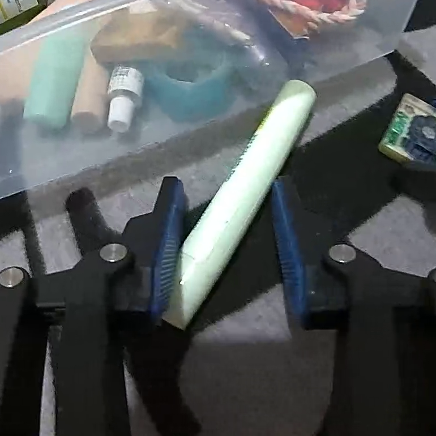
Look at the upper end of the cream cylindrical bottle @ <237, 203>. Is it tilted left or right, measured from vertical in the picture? Right.
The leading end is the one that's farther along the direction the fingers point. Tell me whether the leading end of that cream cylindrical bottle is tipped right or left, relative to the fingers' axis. Right.
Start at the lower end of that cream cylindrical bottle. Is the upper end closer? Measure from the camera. No.
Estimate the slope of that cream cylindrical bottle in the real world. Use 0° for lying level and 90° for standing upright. 0°.
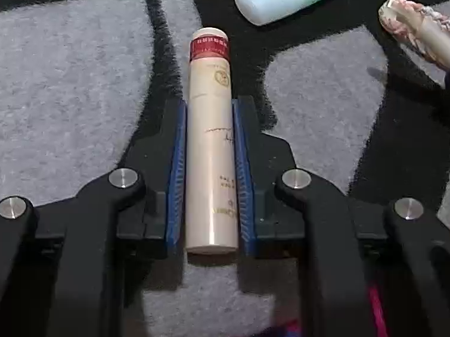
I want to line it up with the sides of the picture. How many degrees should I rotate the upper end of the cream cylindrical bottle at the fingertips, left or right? Turn it 2° right.
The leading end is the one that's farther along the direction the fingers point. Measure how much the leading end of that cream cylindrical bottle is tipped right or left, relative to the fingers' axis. 1° left.
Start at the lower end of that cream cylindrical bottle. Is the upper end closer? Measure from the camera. No.
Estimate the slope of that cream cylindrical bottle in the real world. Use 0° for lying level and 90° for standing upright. 4°.
